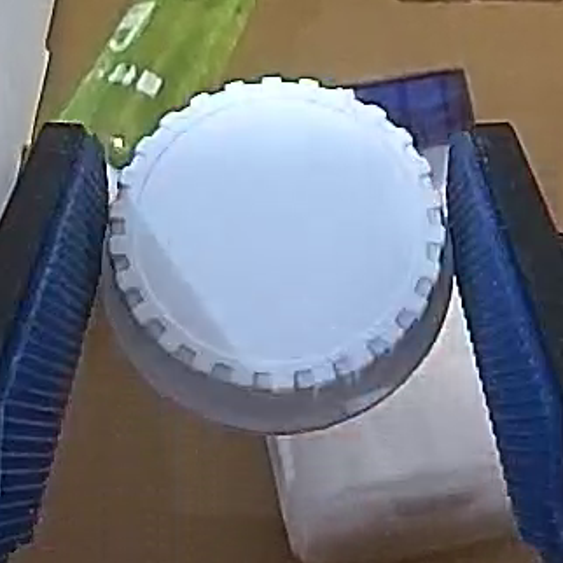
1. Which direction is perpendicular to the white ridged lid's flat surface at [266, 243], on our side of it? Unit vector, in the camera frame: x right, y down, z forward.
(0.00, -0.29, -0.96)
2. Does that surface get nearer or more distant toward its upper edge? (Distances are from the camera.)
More distant
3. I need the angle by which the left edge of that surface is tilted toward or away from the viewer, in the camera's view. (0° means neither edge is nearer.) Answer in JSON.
{"direction": "away", "degrees": 1}
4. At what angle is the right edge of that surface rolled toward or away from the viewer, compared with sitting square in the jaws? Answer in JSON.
{"direction": "toward", "degrees": 1}
